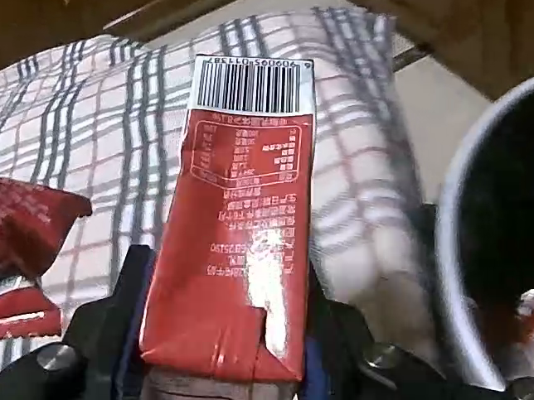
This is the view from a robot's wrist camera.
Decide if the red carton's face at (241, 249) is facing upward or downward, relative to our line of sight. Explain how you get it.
Normal (right, down, forward): [-0.03, -0.55, -0.84]
Result: Up.

